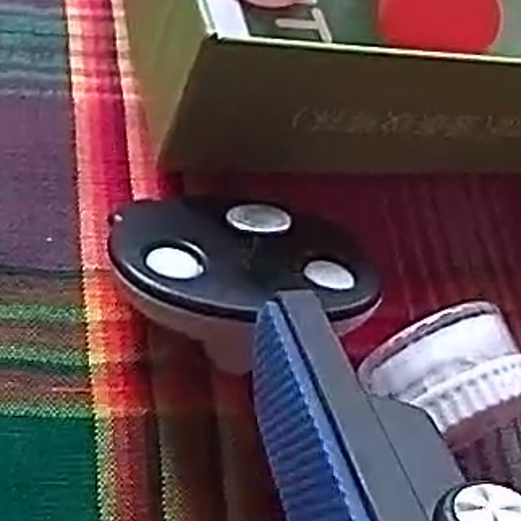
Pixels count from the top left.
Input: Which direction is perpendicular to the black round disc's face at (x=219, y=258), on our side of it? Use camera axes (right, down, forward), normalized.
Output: x=0.20, y=-0.83, z=-0.52
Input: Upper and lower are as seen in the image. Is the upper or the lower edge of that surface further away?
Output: the upper edge
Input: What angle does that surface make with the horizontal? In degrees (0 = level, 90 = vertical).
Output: 26 deg
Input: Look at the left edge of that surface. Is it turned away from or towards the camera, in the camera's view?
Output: towards the camera
